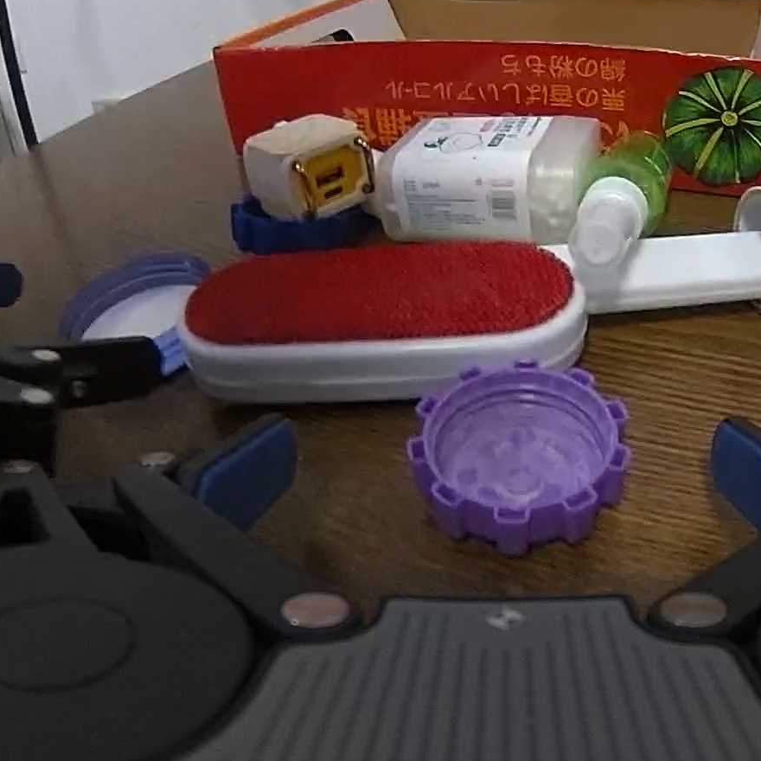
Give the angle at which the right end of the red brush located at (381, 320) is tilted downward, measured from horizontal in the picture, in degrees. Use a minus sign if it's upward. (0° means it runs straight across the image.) -8
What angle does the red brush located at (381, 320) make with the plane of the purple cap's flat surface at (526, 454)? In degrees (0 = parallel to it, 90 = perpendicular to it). 1°
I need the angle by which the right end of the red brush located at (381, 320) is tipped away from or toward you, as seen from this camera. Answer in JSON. {"direction": "toward", "degrees": 8}
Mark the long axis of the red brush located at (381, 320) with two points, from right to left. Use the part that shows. (583, 289) and (181, 349)
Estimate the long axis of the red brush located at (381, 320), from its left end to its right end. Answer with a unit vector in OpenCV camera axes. (0.98, -0.14, -0.14)
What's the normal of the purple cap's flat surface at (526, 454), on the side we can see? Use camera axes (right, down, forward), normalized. (-0.18, -0.72, -0.66)
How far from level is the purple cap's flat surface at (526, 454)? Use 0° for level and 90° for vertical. 2°
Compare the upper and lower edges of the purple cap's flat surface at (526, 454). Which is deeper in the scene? the upper edge
